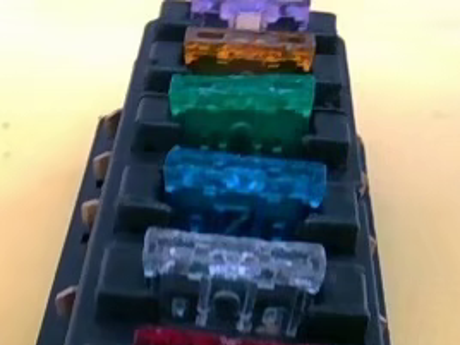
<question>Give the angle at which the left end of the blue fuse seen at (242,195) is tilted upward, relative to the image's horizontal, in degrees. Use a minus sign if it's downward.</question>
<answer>7</answer>
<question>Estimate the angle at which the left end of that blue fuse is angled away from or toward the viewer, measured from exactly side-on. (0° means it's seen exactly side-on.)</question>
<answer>3 deg toward</answer>
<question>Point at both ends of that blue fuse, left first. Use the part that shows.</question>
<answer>(162,186) and (323,205)</answer>
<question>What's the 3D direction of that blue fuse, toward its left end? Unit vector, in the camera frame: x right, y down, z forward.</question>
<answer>x=-0.99, y=-0.13, z=-0.02</answer>
